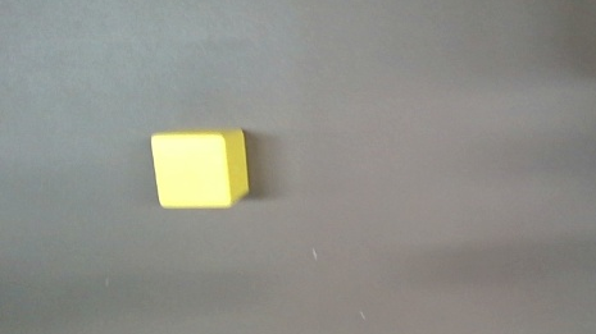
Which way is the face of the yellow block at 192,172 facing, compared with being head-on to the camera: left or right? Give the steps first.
Normal (right, down, forward): (-0.12, 0.17, -0.98)
Result: left
